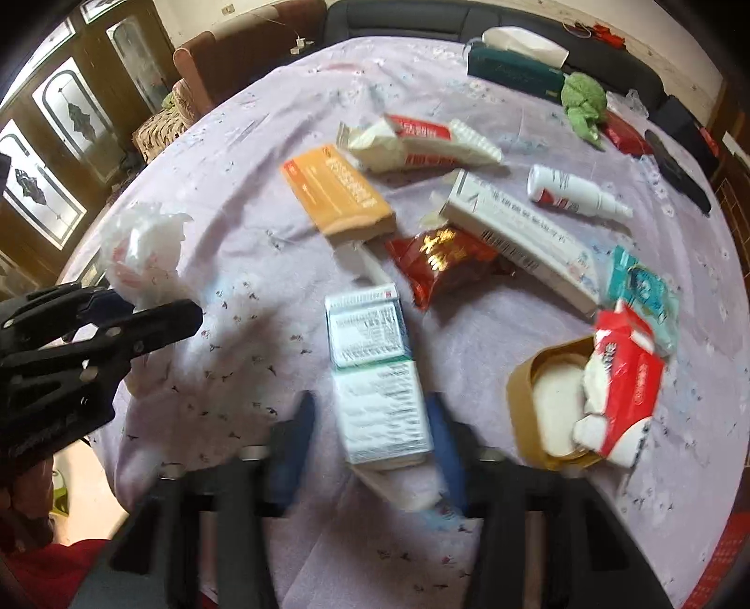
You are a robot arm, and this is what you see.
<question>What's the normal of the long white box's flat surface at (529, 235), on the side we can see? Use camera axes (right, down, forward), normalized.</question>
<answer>x=0.22, y=-0.49, z=-0.84</answer>
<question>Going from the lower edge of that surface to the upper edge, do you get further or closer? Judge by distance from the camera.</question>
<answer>further</answer>
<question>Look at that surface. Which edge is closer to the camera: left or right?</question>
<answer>left</answer>
